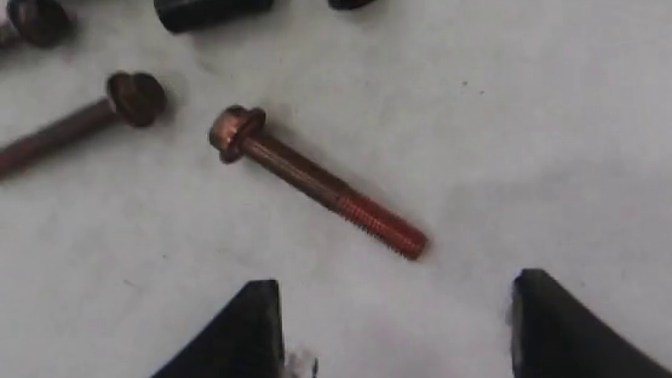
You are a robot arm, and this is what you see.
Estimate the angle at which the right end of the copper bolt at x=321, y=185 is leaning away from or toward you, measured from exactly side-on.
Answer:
11 deg toward me
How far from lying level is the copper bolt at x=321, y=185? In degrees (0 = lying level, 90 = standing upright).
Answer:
2 deg
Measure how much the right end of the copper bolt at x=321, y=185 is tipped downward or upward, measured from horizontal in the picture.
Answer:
33 deg downward
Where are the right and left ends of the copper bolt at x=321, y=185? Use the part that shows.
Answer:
x=422, y=251 and x=217, y=118
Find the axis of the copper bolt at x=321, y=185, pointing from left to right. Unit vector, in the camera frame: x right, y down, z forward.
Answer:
[0.83, 0.54, -0.16]
